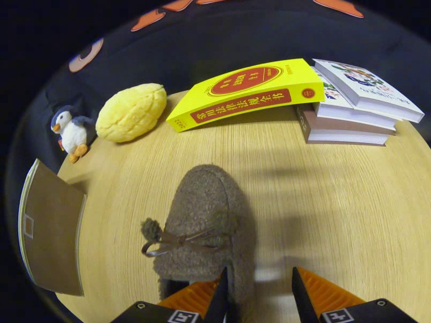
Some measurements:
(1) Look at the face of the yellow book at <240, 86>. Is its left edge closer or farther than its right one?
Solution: Farther
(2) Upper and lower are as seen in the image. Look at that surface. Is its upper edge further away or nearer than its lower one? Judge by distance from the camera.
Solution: Further away
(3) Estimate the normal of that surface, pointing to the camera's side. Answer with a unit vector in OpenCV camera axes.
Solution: (-0.52, -0.55, -0.66)
